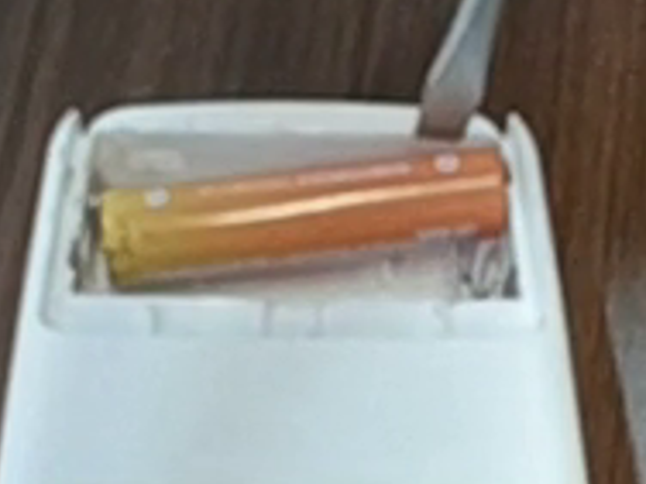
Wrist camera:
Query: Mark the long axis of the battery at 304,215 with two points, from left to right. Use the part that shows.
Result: 101,245 and 508,182
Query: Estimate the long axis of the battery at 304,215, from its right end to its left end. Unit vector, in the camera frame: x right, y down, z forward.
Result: [-0.98, 0.16, -0.09]
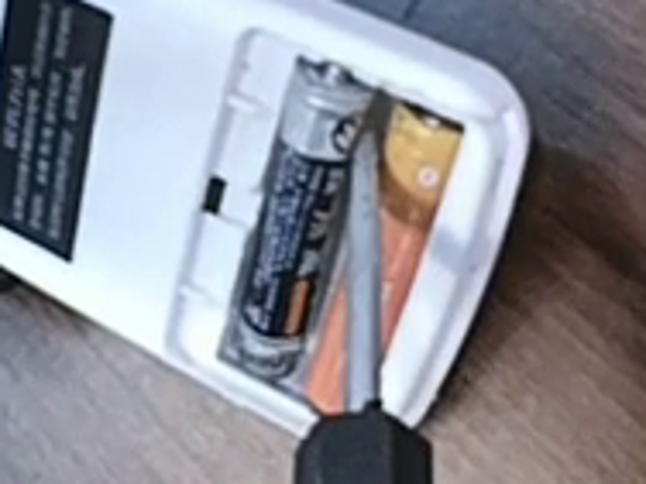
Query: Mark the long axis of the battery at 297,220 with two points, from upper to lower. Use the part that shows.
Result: 337,64 and 257,375
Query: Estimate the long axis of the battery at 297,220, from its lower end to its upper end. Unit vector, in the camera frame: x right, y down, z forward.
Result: [0.23, -0.86, -0.46]
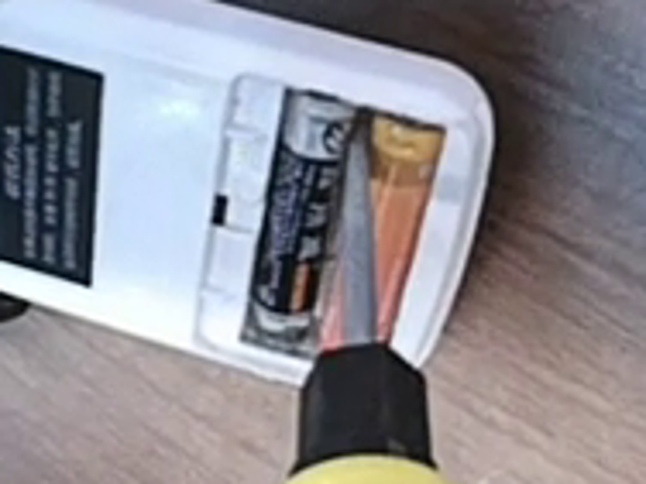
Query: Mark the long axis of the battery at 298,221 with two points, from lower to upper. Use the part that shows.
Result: 279,348 and 317,95
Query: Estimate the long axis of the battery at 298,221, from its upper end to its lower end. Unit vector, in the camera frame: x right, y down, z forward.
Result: [-0.14, 0.84, 0.52]
